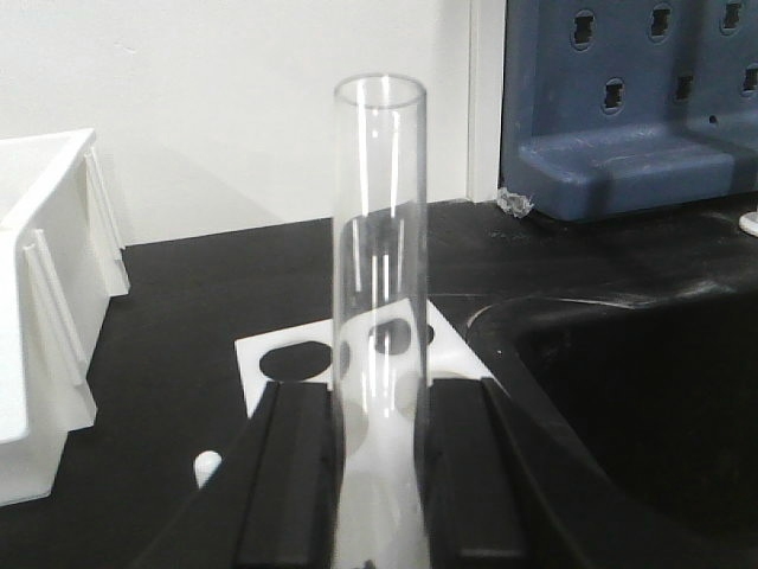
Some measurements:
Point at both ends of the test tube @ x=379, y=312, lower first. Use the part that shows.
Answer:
x=376, y=568 and x=382, y=74
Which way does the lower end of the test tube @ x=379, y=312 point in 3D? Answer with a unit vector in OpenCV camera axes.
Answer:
x=-0.01, y=0.99, z=0.15
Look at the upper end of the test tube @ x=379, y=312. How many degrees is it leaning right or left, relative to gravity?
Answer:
5° right.
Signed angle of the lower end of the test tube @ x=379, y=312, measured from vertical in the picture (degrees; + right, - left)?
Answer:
-1
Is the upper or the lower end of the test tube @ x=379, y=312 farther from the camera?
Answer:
Lower.
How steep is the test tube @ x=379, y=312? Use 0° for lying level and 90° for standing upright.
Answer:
68°.
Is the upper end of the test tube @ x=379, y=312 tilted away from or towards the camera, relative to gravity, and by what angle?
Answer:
21° away.
